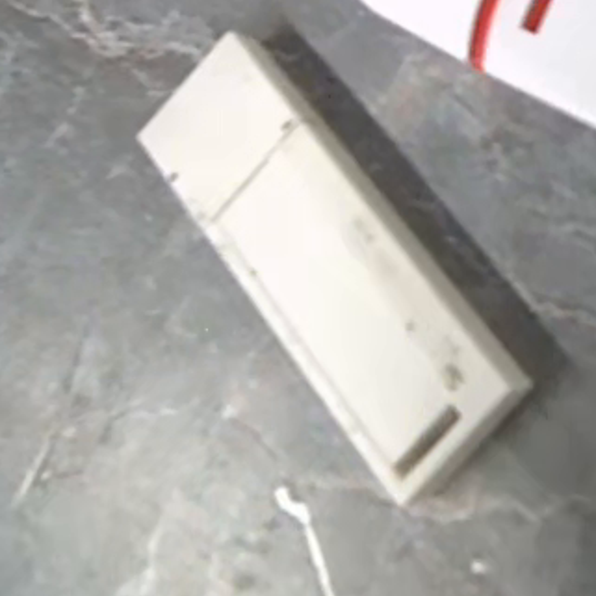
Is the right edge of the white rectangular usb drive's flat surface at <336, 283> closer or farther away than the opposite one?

Closer.

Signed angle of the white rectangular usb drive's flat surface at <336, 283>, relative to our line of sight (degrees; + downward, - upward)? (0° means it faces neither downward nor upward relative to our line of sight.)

-3

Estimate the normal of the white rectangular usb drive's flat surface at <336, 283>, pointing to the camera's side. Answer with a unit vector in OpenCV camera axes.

(-0.51, -0.03, -0.86)

